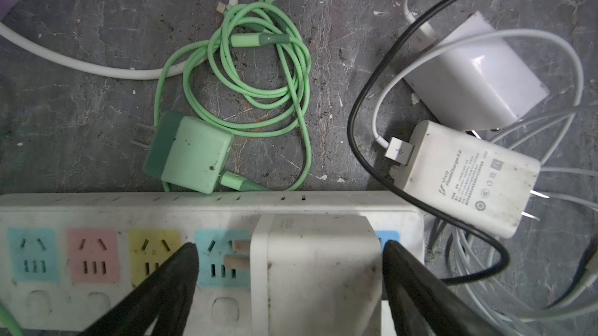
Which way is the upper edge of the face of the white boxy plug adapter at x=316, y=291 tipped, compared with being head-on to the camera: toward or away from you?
toward me
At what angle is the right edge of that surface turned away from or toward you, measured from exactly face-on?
0 deg
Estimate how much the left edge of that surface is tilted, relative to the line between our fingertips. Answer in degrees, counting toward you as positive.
-6
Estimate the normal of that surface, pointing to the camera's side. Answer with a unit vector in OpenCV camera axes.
x=-0.06, y=0.15, z=-0.99
